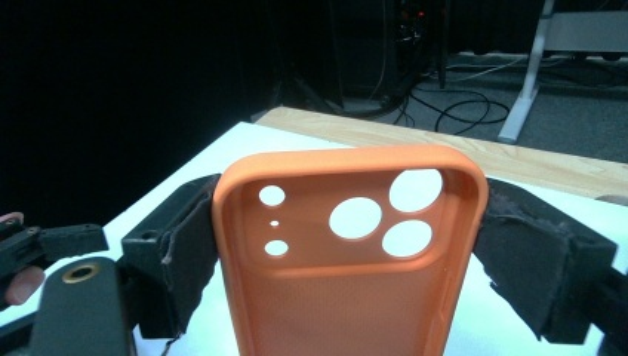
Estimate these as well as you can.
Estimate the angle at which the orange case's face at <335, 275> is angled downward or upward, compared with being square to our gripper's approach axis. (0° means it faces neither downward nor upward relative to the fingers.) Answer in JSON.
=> {"direction": "down", "degrees": 3}
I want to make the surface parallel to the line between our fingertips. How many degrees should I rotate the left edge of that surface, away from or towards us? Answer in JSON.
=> {"turn": "away", "degrees": 1}
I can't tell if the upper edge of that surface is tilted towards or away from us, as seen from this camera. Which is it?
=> Towards
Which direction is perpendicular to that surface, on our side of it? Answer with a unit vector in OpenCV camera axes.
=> [0.03, 0.36, -0.93]
